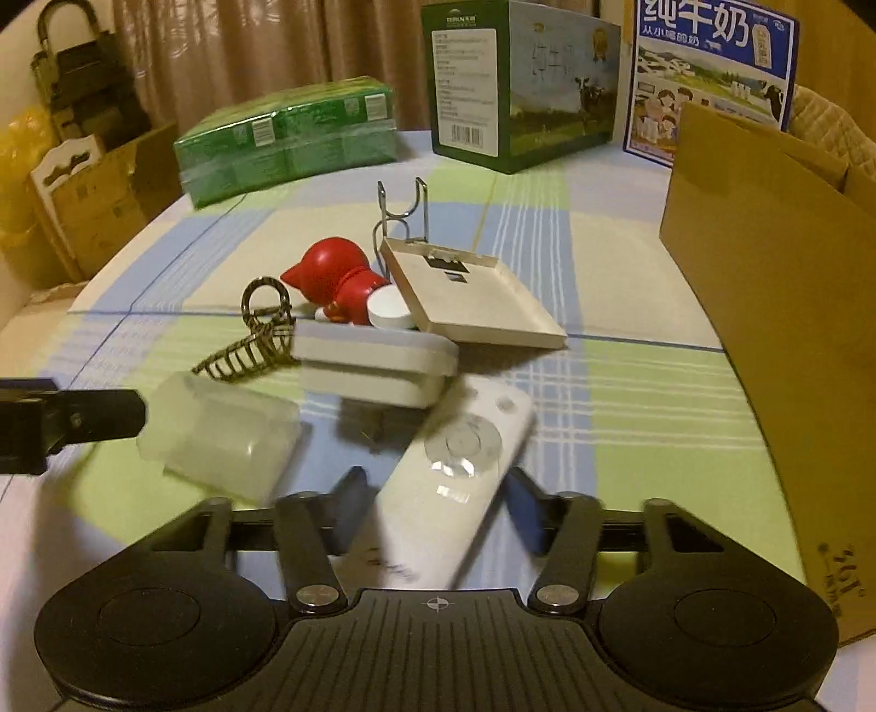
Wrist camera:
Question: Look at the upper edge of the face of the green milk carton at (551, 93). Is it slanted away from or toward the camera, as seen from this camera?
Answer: toward the camera

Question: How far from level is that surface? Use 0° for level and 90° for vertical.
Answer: 89 degrees

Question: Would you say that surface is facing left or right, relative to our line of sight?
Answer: right

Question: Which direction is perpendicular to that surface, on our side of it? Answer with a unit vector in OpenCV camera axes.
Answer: (0.68, 0.48, -0.55)

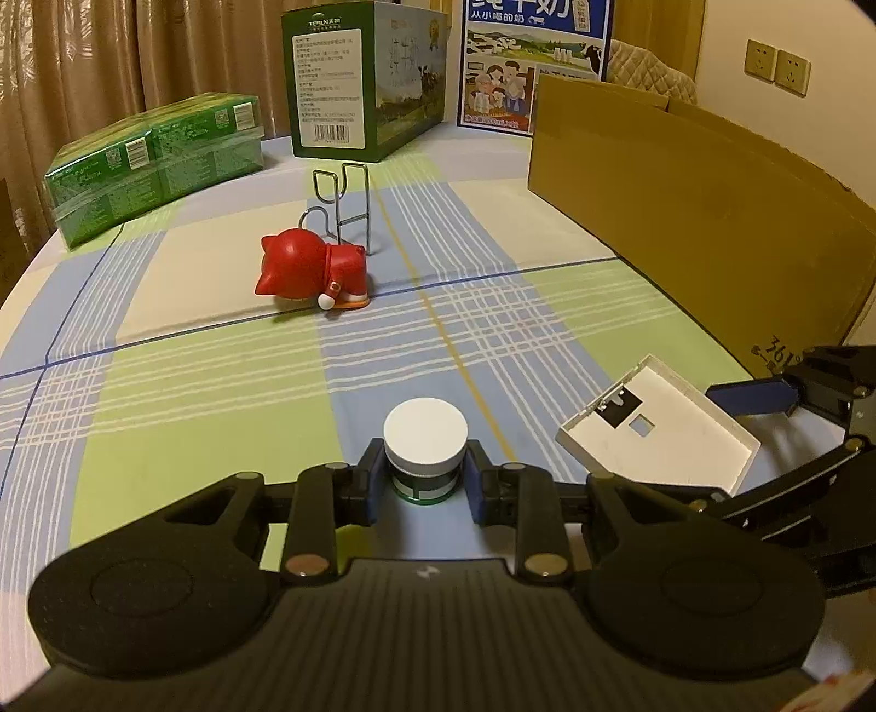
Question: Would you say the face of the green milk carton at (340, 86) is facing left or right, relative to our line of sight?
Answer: left

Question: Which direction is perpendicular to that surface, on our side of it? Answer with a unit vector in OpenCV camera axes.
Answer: (-0.30, 0.66, -0.69)

